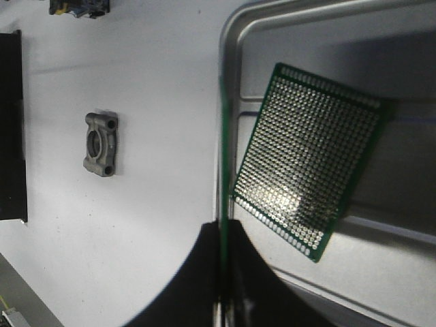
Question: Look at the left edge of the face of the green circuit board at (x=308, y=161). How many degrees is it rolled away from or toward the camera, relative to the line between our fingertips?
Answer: Away from the camera by 43°.

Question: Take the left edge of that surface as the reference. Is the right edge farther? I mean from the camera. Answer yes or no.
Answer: No.

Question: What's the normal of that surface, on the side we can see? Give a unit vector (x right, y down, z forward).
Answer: [-0.69, 0.08, -0.72]

